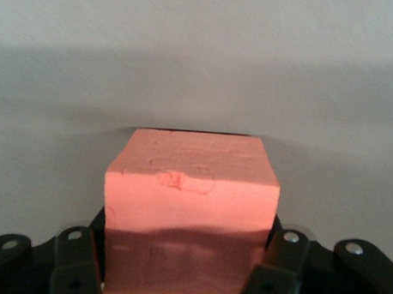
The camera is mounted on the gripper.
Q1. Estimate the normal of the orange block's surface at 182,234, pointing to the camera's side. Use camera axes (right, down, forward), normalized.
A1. (-0.01, 0.43, -0.90)

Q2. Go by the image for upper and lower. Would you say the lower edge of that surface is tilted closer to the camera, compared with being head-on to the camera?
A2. No

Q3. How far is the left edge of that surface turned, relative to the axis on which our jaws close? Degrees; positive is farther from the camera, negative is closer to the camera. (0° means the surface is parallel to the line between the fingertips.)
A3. -2

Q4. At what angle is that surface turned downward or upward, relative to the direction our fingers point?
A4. Downward by 11 degrees

